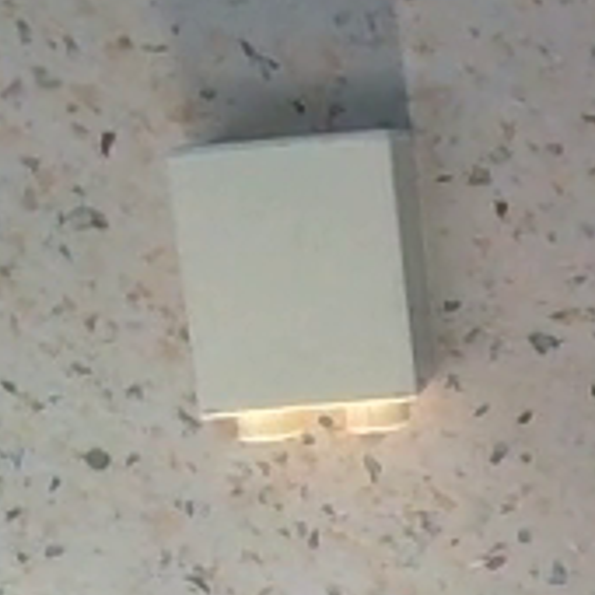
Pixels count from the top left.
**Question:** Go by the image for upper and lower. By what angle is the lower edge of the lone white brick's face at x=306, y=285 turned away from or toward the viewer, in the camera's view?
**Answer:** 6 deg away.

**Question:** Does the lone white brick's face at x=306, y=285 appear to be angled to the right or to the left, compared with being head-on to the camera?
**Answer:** Left.

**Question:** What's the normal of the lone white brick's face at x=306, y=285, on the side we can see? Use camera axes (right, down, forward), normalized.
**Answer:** x=-0.26, y=0.11, z=-0.96

